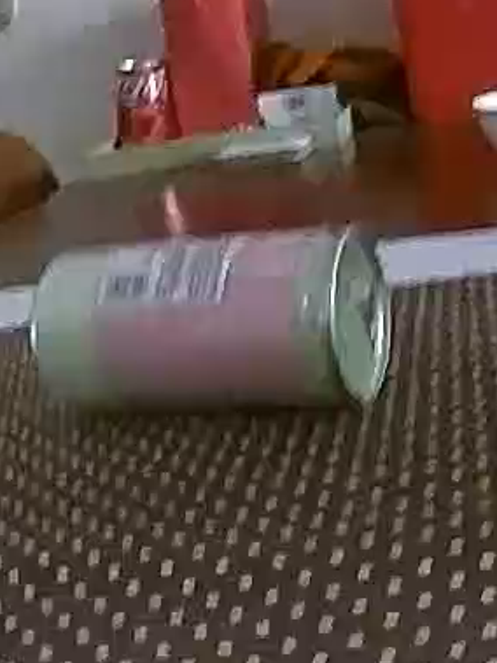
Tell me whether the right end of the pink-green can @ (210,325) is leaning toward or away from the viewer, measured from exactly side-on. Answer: Toward
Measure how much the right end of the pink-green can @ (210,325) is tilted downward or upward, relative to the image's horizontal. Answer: Up by 1 deg
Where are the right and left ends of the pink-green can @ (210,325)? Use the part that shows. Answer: (389,323) and (31,329)
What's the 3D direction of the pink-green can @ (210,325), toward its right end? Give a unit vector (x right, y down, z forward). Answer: [0.93, -0.01, -0.36]
